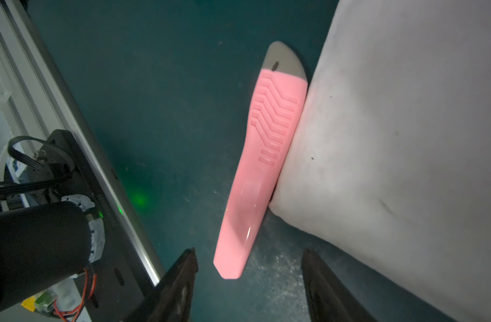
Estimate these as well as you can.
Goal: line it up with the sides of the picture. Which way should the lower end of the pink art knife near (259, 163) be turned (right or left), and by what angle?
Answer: Turn it right by 16 degrees.
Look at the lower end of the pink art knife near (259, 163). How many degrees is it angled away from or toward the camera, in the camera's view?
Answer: Away by 11 degrees.
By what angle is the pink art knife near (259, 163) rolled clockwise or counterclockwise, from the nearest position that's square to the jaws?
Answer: Clockwise by 17 degrees.
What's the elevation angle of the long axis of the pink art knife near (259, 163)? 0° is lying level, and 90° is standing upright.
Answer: 2 degrees.
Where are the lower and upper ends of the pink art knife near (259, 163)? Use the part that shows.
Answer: (226, 279) and (294, 45)
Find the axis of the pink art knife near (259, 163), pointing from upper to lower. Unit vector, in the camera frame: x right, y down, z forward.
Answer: [-0.29, 0.95, 0.14]
